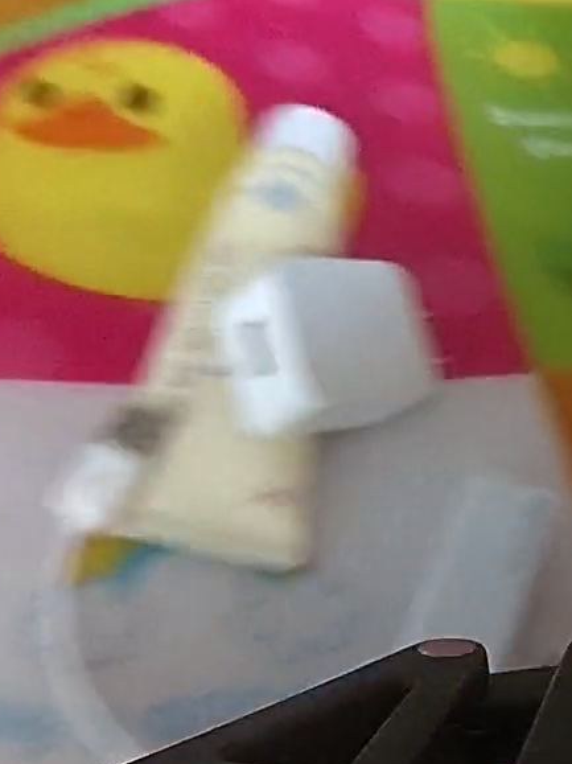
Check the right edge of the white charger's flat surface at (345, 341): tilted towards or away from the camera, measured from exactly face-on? Away
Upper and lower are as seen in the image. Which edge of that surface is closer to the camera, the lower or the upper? Lower
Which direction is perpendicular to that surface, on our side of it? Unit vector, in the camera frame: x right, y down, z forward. x=0.53, y=-0.30, z=-0.80
